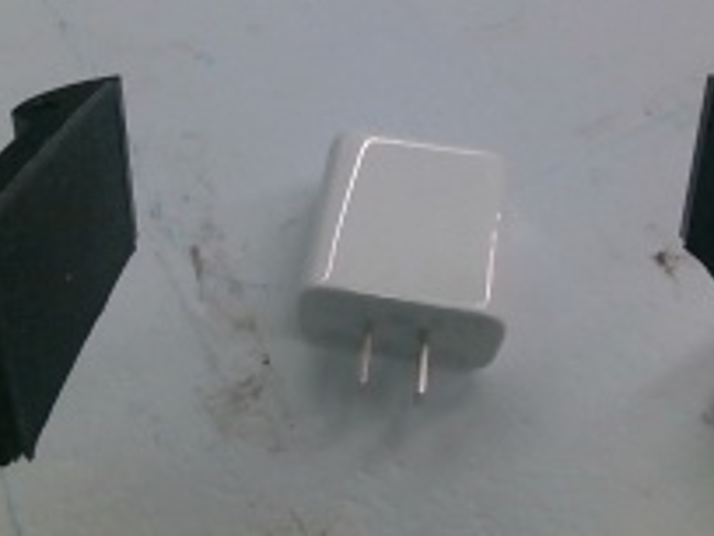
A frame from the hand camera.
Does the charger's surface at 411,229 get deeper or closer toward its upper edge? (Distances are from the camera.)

Deeper.

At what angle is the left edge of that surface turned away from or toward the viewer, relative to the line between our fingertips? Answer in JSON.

{"direction": "toward", "degrees": 5}

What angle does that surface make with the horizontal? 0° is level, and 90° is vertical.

1 deg.

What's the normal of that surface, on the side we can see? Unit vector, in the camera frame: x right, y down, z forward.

(0.09, -0.54, -0.84)

